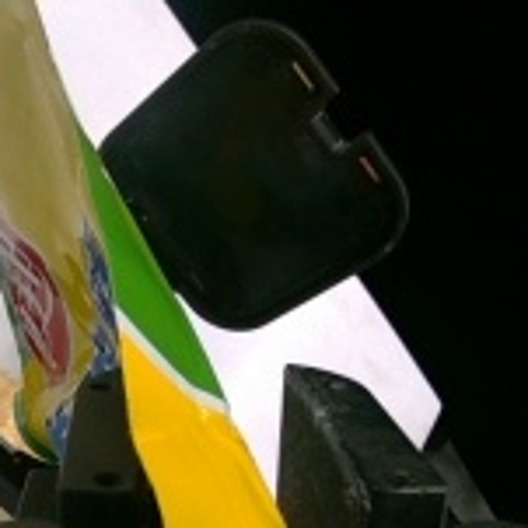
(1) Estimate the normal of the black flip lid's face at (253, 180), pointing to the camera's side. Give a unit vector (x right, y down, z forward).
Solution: [-0.26, 0.41, -0.87]
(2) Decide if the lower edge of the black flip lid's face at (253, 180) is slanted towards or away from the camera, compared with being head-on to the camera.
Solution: away
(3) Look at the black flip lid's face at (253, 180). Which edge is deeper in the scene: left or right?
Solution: left
